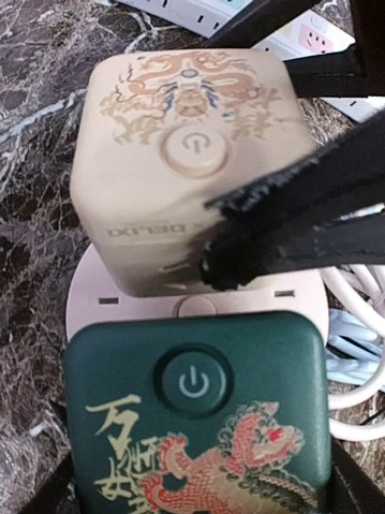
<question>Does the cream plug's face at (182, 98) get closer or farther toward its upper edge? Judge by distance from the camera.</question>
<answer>Farther</answer>
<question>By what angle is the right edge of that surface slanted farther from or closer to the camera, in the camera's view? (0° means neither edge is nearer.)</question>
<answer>4° closer to the camera</answer>
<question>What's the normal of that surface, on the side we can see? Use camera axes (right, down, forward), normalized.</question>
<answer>x=-0.02, y=-0.41, z=-0.91</answer>
